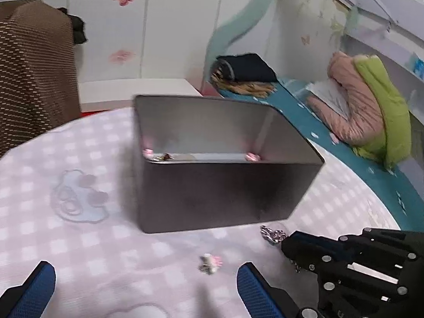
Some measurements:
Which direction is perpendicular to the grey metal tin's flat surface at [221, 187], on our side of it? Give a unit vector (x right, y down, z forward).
x=0.30, y=0.63, z=-0.72
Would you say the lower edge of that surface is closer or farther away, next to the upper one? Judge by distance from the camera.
farther away
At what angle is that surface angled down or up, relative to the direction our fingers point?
33° down
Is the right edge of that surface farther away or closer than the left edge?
farther away
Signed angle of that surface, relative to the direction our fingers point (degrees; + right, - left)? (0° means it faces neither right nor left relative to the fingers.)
7
